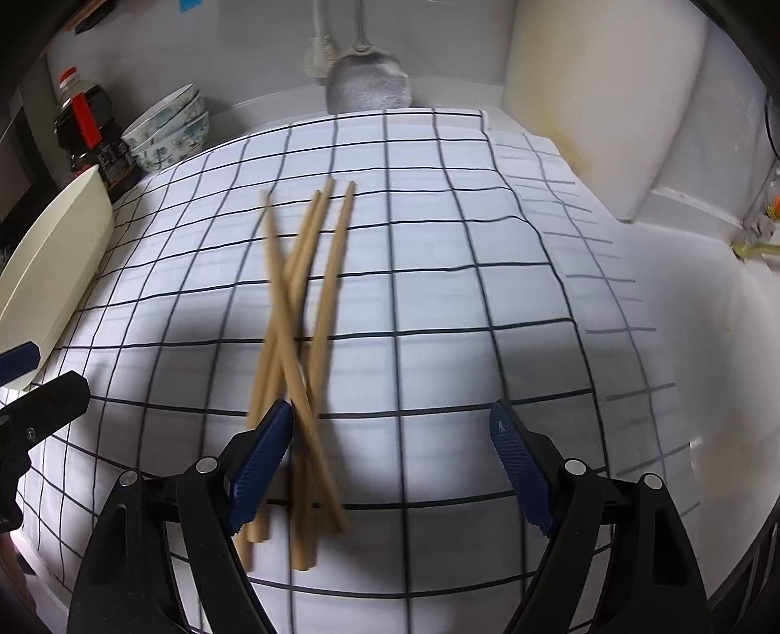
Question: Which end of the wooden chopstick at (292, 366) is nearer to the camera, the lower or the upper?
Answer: lower

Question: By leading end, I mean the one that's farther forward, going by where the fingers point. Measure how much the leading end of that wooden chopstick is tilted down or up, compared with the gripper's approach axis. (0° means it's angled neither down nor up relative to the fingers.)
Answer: up by 44°

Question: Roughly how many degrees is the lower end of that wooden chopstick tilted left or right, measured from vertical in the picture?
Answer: right by 12°

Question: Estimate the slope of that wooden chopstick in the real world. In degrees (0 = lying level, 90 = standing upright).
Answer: 1°

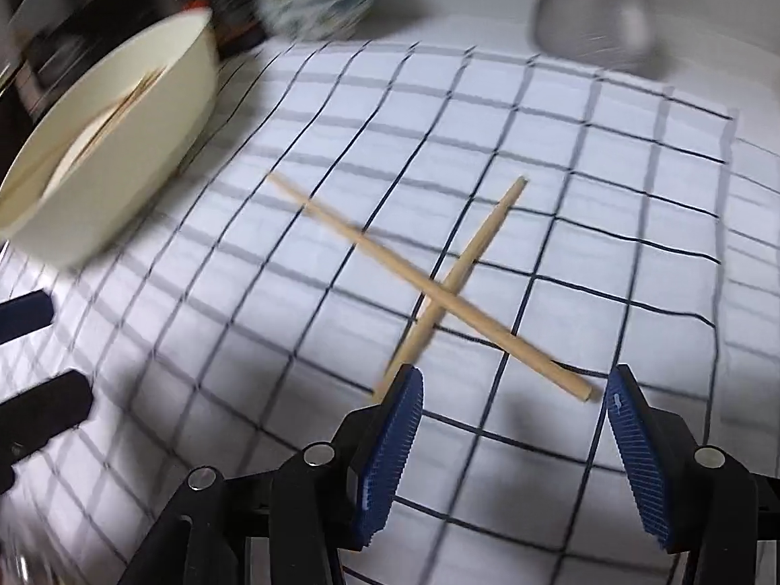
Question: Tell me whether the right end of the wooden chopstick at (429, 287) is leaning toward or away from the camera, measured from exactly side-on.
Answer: toward

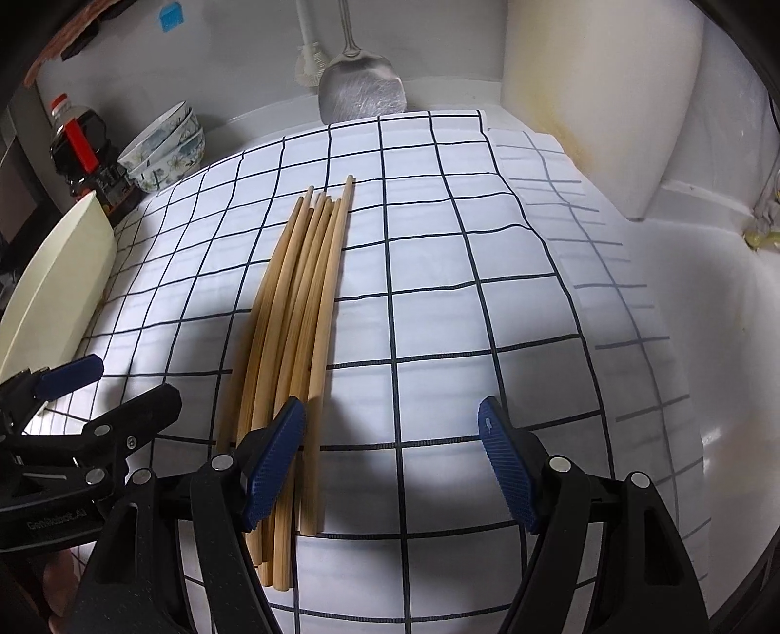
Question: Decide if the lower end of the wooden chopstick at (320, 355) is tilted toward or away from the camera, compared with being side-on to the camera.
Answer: toward

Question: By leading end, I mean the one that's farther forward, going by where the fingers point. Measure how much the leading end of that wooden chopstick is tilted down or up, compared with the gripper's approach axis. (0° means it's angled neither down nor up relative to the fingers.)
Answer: up by 46°

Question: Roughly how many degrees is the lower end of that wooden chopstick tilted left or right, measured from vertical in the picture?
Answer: left by 7°

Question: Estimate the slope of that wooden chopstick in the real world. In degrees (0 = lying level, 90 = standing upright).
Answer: 1°

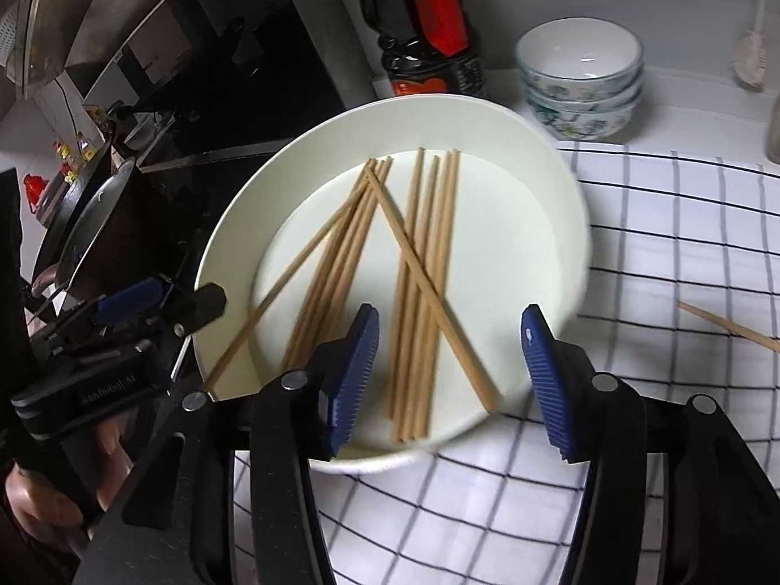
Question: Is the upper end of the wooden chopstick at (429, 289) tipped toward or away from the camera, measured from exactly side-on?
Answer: away

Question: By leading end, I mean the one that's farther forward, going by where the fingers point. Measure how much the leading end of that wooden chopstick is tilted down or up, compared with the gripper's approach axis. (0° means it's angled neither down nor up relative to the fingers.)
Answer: up by 34°

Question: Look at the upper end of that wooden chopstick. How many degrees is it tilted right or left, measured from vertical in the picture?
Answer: left by 28°

